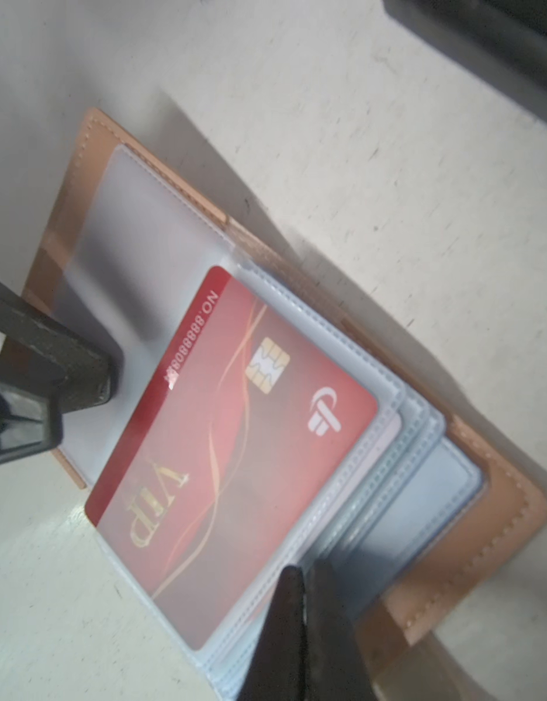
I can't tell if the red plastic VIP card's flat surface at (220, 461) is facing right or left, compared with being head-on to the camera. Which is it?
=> Left.
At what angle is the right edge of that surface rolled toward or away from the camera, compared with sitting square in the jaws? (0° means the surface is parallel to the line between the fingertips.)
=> 26° toward.
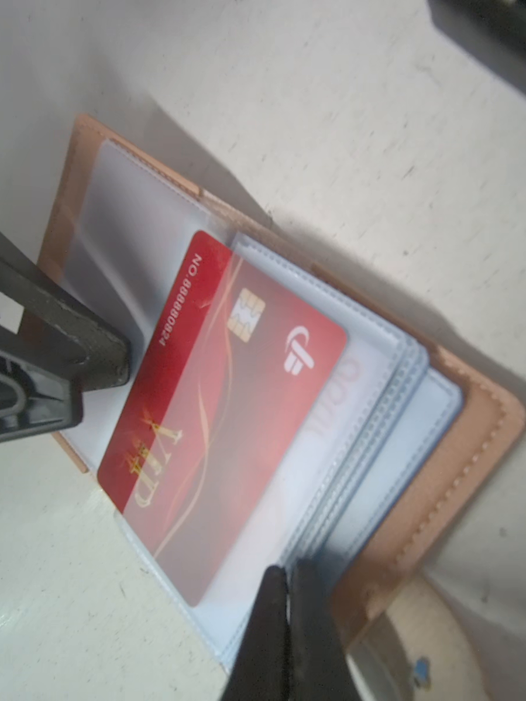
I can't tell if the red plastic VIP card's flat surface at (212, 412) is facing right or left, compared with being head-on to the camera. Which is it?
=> Left.
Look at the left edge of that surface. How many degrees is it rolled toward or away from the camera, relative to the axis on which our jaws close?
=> 34° away.
